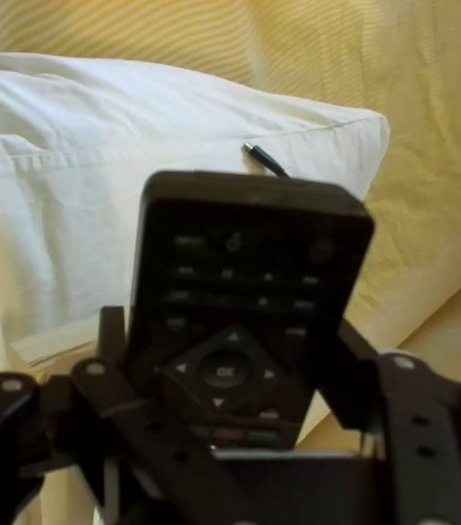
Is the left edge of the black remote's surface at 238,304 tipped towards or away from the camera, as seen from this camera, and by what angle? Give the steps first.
Normal (right, down, forward): x=0.21, y=0.41, z=-0.89
Result: 14° towards
